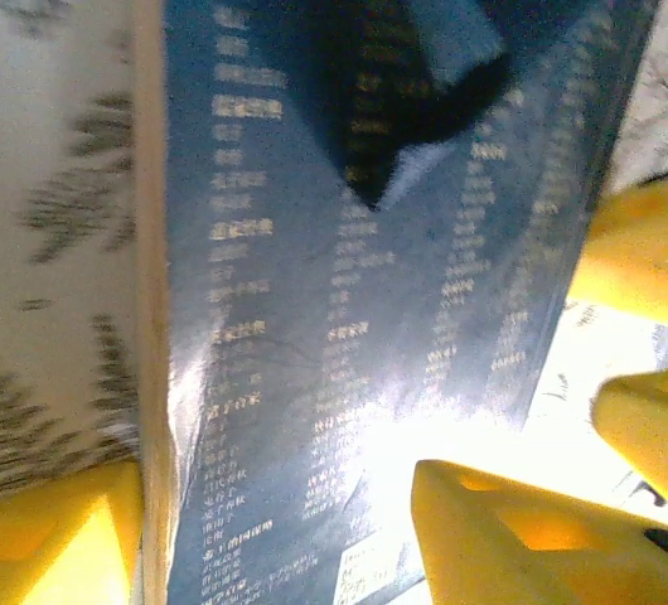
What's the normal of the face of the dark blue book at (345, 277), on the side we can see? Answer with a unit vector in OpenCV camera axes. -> [0.61, 0.30, -0.73]
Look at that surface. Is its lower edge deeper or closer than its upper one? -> deeper
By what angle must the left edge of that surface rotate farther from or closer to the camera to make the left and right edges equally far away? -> turn it farther from the camera by 41°
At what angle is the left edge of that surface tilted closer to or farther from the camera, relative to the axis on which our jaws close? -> closer by 31°
